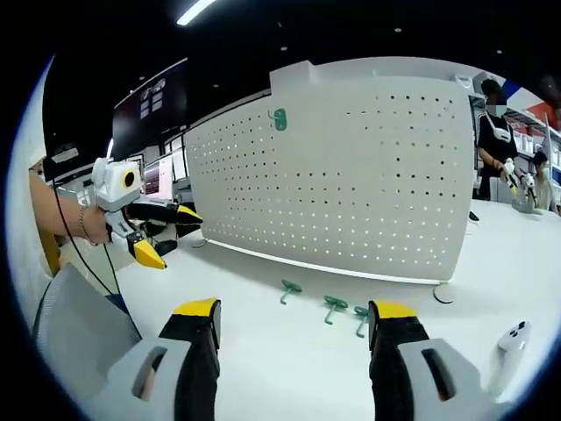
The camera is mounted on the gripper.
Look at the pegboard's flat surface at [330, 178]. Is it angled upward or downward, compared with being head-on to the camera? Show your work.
Normal (right, down, forward): (-0.53, 0.30, -0.79)
Result: down
